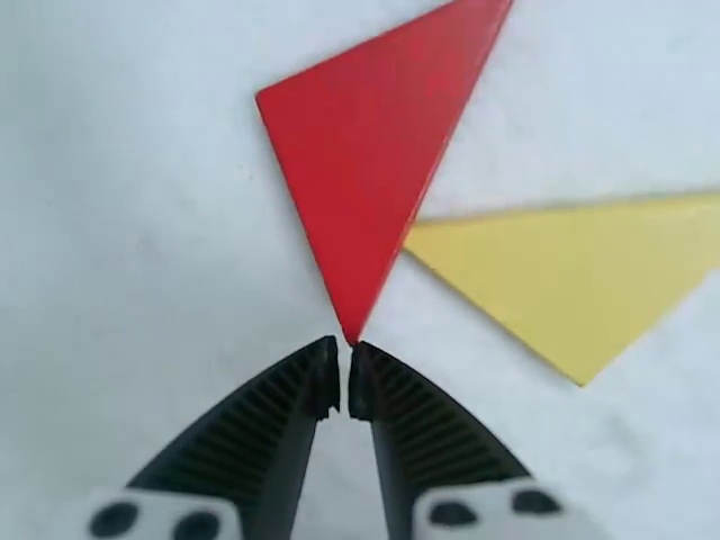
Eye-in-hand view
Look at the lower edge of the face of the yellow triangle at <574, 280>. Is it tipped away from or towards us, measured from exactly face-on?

Away

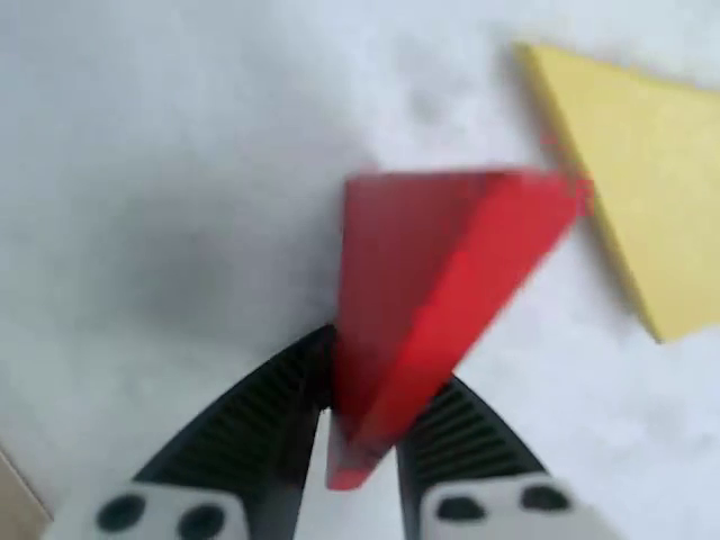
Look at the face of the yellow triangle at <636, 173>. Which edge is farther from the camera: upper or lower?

Lower

